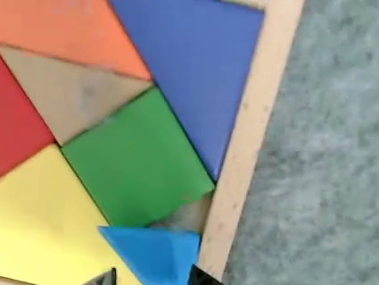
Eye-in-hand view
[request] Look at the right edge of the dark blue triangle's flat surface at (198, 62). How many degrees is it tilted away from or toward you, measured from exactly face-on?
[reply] 5 degrees away
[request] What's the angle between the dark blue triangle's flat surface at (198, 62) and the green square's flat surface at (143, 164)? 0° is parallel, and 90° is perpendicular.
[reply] 1 degree
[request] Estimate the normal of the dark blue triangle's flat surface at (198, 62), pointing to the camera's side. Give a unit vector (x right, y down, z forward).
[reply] (0.08, 0.20, -0.98)
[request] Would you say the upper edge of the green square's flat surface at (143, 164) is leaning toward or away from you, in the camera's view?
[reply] toward
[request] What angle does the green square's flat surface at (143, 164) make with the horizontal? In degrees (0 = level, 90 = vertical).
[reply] 3 degrees
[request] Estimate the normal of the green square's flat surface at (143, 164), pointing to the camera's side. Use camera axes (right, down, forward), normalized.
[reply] (0.06, 0.18, -0.98)
